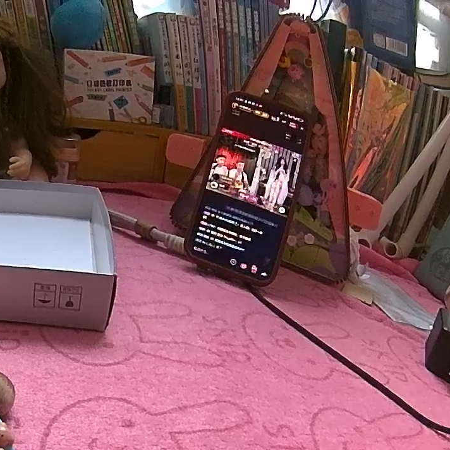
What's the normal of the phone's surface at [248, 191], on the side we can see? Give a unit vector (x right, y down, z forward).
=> [0.06, -0.28, -0.96]
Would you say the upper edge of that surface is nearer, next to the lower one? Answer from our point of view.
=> no
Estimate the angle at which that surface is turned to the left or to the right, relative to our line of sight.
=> 6 degrees right
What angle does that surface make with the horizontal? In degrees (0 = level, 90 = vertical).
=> 60 degrees
